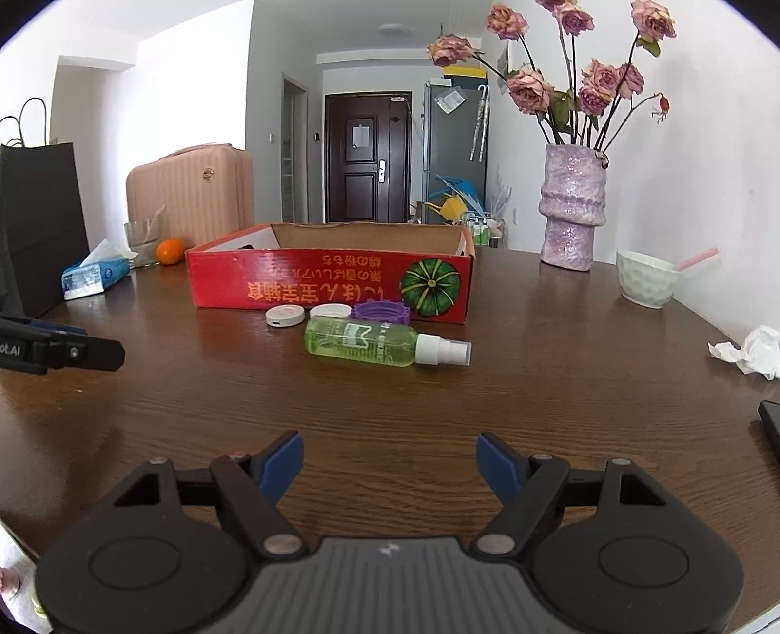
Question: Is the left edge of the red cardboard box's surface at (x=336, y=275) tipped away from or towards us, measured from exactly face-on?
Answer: away

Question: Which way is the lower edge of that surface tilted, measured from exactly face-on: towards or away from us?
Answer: away

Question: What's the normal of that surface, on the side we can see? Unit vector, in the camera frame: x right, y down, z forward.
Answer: x=-0.16, y=0.40, z=-0.90

